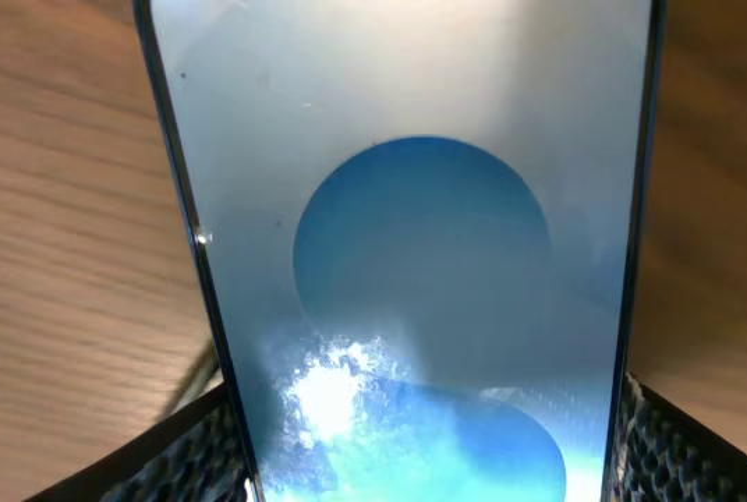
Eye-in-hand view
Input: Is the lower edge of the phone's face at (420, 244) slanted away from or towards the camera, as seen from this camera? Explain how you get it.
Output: Normal (right, down, forward): (-0.15, 0.28, -0.95)
Result: Away from the camera
